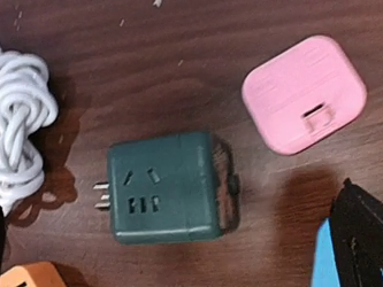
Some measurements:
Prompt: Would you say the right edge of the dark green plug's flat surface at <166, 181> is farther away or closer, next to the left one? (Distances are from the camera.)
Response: closer

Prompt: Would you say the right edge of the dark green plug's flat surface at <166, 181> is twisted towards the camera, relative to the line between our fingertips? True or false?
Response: true

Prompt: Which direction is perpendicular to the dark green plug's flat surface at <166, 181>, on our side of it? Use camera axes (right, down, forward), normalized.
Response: x=-0.28, y=-0.13, z=-0.95

